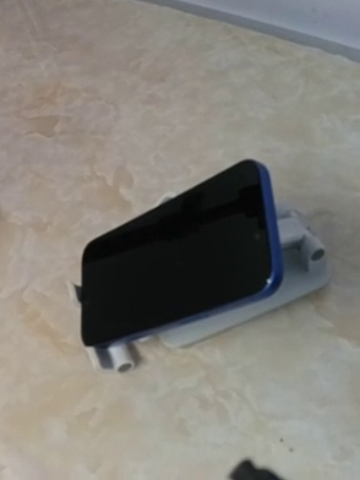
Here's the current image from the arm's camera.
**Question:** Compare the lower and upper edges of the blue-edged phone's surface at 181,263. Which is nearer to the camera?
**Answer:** Lower.

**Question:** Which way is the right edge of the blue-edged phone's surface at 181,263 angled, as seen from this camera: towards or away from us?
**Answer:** Towards.

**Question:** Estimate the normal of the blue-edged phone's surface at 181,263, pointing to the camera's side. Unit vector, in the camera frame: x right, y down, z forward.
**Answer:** (-0.71, -0.25, -0.65)

